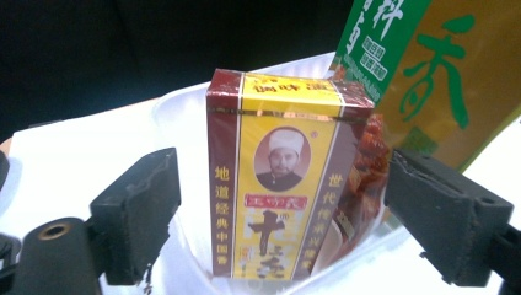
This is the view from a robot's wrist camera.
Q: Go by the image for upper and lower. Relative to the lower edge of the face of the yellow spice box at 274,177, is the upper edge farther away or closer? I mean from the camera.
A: closer
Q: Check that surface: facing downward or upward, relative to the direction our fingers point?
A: down
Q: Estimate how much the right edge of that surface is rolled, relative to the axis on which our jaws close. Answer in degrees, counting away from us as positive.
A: 0
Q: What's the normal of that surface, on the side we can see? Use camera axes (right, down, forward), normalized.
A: x=0.01, y=0.55, z=-0.83
